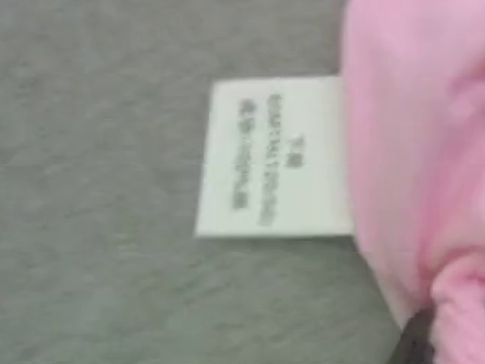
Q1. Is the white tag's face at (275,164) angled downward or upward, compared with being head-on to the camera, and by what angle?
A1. 22 degrees up

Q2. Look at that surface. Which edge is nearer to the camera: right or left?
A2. Right

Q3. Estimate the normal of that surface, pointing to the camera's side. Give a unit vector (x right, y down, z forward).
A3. [-0.30, -0.33, -0.90]

